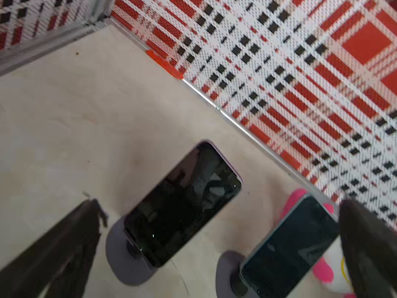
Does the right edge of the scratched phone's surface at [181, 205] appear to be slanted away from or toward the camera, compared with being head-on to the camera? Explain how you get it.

Normal (right, down, forward): x=-0.22, y=0.23, z=-0.95
Result: Toward the camera.

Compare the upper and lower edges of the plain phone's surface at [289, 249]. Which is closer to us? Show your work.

Normal (right, down, forward): x=-0.06, y=0.16, z=-0.99
Result: The upper edge.

